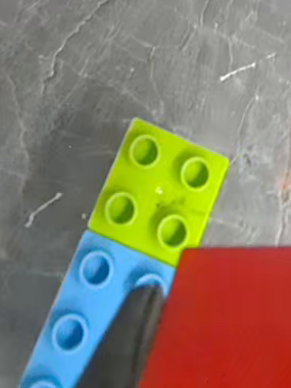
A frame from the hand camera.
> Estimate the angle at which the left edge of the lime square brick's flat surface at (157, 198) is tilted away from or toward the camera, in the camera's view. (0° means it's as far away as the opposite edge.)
1 deg away from the camera
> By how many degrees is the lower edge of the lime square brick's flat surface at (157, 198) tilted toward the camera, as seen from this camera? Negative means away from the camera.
2
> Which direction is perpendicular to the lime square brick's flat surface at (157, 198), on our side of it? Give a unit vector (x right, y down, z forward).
[-0.04, -0.04, -1.00]
